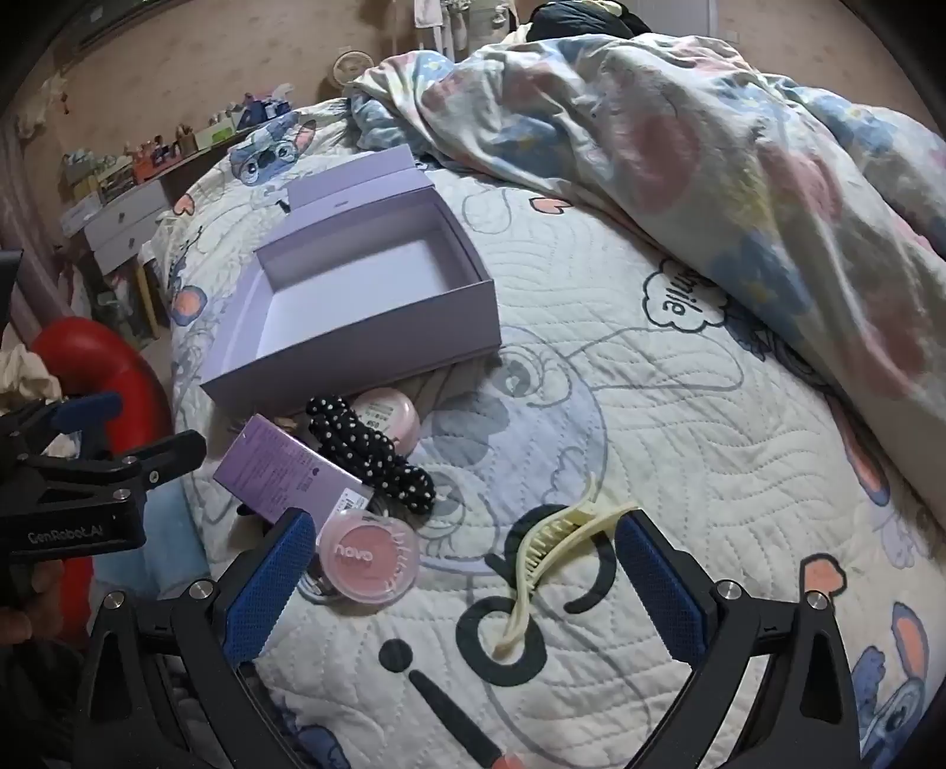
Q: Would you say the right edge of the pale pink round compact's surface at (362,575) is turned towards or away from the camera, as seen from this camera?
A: Away from the camera
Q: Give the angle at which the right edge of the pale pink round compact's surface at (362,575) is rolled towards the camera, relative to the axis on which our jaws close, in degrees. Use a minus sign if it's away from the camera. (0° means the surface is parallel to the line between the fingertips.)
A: -27
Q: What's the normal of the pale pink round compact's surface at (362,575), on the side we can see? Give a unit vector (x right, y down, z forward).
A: [0.47, -0.38, -0.79]
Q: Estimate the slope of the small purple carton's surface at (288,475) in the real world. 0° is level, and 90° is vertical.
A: 19°
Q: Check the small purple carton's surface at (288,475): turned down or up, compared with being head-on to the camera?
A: Up
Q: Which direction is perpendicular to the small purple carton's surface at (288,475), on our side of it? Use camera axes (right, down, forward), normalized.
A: [0.24, -0.49, -0.84]
